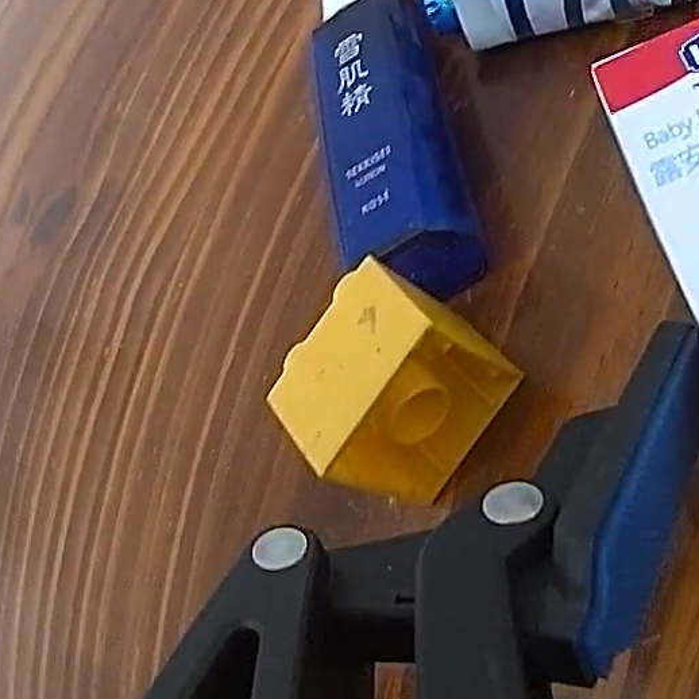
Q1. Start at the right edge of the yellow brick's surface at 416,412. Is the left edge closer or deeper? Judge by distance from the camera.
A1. Closer.

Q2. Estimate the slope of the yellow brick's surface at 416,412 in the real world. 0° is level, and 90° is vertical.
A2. 85°.

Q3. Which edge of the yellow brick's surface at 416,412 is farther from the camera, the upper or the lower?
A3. The lower edge.

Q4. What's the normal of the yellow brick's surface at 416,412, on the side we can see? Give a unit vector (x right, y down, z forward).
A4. (0.45, 0.55, -0.70)

